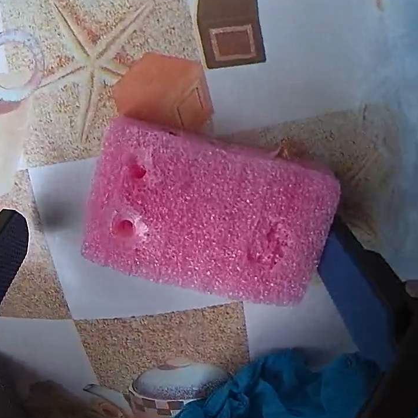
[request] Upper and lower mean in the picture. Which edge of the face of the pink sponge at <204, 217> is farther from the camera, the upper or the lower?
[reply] The lower edge.
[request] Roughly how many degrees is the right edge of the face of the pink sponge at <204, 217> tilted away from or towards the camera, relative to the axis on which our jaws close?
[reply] Towards the camera by 6 degrees.
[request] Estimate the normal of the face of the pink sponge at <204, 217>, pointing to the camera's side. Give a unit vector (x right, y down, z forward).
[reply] x=0.02, y=0.27, z=-0.96
